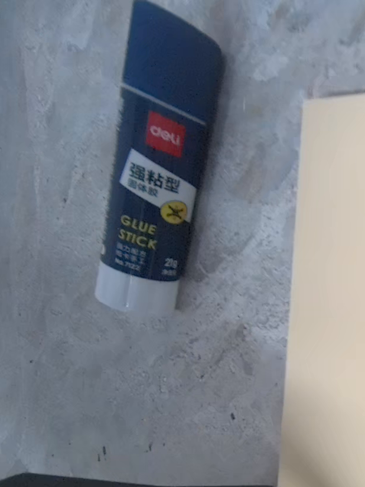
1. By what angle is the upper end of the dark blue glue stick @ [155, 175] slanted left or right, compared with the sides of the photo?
Right by 10°.
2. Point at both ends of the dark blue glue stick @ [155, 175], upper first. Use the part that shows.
[181, 18] and [131, 312]
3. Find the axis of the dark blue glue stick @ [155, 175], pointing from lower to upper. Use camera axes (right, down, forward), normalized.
(0.25, -0.95, -0.20)
